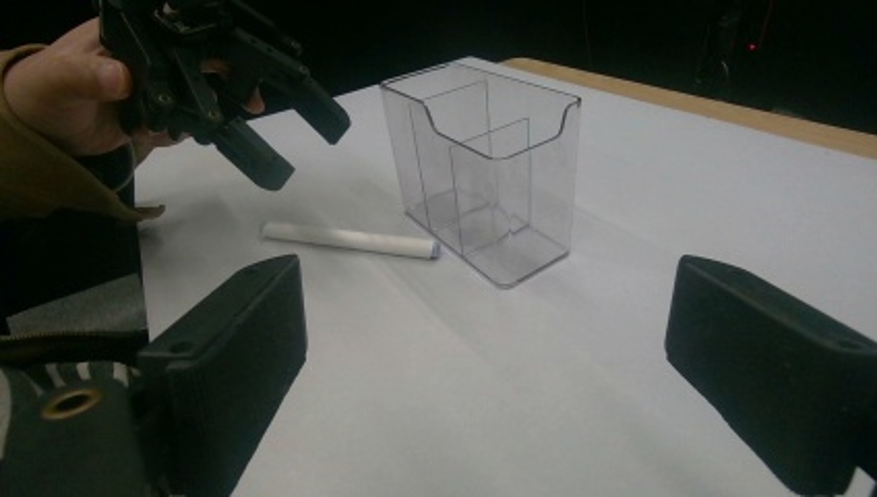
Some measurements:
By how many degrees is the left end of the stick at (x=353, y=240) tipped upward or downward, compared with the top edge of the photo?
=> 7° up.
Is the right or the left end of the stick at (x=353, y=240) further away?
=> Left.
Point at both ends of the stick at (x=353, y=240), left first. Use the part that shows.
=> (x=261, y=228) and (x=440, y=250)
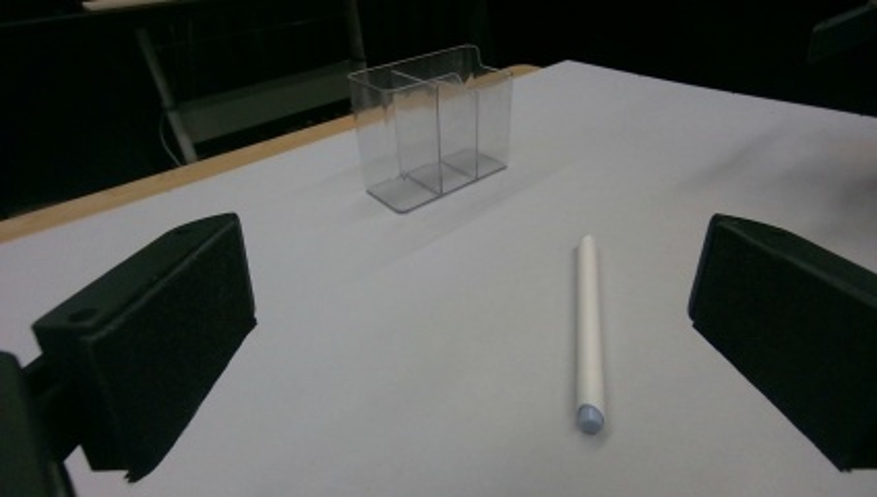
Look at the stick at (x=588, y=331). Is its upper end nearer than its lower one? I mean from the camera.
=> No.
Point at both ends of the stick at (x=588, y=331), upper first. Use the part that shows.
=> (x=586, y=235) and (x=590, y=434)
